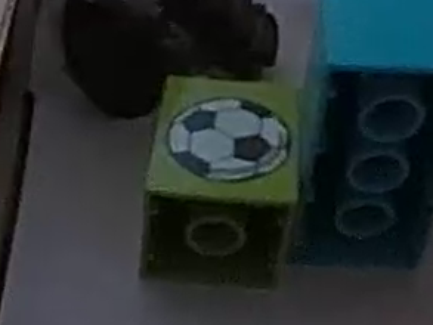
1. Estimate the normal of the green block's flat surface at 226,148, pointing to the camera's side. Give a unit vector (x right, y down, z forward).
[0.05, -0.68, -0.73]
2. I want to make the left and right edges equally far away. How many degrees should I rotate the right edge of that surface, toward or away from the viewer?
turn it 5 degrees toward the viewer
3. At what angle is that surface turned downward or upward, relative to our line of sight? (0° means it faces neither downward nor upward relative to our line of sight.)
44 degrees up
